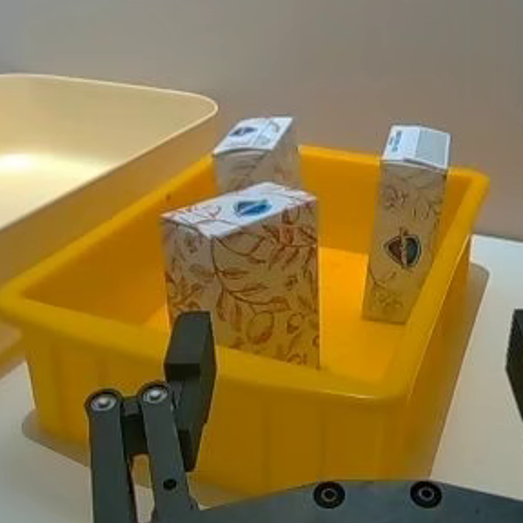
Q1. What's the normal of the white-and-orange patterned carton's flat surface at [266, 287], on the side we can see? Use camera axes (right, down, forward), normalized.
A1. x=0.59, y=0.36, z=-0.73

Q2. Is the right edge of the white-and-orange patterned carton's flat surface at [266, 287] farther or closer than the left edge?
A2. farther

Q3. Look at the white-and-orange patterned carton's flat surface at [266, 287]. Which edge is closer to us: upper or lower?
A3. upper

